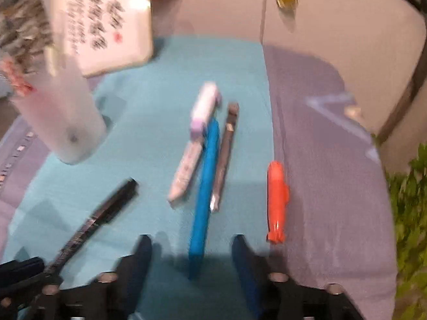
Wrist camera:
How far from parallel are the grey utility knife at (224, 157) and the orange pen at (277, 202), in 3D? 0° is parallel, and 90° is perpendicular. 3°
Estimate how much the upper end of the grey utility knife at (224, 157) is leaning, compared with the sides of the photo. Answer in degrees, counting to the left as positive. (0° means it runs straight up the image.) -11
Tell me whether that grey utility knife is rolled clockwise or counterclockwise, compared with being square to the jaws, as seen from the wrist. CW
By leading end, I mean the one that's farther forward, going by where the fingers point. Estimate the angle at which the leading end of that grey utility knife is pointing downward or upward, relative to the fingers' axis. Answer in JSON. {"direction": "up", "degrees": 49}
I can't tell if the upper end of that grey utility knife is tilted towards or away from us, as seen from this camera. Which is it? away
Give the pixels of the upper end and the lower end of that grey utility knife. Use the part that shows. (234, 102) and (212, 211)
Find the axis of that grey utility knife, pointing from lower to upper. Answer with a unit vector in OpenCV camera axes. [0.19, -0.80, 0.57]
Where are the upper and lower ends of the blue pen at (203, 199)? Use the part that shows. (215, 117) and (191, 280)
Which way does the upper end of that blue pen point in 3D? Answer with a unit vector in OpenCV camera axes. [0.10, -0.80, 0.59]
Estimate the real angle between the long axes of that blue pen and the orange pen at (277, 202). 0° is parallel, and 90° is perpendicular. 2°
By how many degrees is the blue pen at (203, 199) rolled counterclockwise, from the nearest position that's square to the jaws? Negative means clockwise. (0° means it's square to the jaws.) -12
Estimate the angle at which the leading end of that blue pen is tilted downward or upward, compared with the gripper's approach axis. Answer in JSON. {"direction": "up", "degrees": 47}
